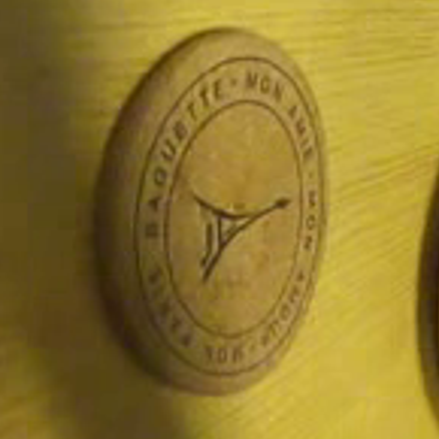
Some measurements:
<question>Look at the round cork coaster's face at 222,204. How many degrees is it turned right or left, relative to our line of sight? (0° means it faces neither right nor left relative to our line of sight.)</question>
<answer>Right by 55 degrees.</answer>
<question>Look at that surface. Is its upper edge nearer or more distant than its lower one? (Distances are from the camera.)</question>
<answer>Nearer.</answer>
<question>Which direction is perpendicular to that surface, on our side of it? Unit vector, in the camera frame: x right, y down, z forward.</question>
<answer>(0.82, 0.11, -0.57)</answer>
